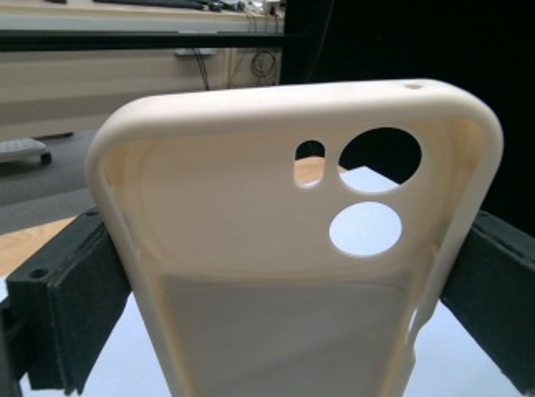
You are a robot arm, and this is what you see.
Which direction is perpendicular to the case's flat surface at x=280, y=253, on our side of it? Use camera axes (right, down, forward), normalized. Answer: [0.07, 0.50, -0.86]
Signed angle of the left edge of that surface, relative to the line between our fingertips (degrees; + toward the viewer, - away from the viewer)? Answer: 1
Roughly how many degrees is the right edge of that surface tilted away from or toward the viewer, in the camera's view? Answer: 7 degrees away
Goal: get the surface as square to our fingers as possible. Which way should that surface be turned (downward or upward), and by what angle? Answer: turn it 12 degrees up
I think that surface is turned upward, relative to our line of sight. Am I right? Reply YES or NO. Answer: NO
